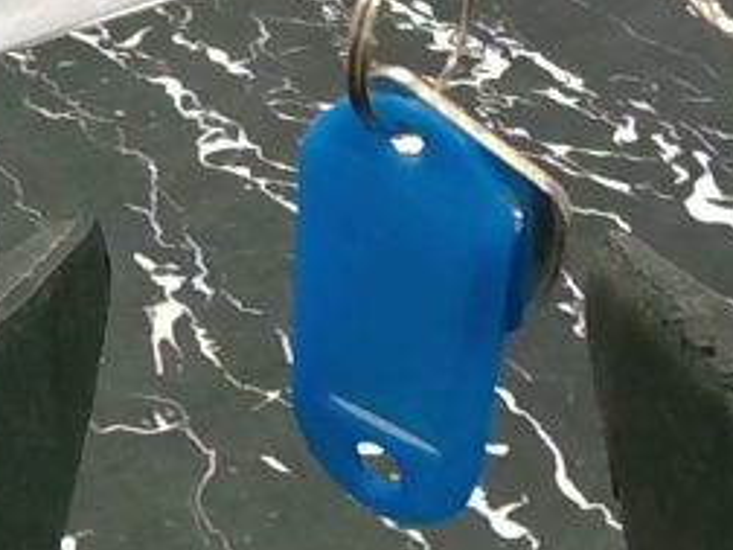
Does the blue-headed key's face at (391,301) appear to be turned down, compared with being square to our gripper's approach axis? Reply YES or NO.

NO

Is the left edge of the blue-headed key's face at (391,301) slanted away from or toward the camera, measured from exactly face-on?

Away from the camera.

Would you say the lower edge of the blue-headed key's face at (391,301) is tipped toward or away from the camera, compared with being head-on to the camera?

Away from the camera.

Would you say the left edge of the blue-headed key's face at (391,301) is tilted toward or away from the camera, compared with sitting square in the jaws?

Away from the camera.

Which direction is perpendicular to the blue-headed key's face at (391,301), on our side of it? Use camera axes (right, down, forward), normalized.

[-0.49, 0.45, -0.74]

